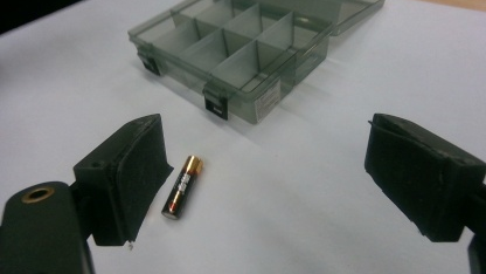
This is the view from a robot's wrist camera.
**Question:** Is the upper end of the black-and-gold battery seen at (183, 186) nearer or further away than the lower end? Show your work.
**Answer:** Ends: upper (197, 157); lower (168, 217)
Axis, lower to upper (right, down, forward): (0.31, -0.78, 0.54)
Result: Further away

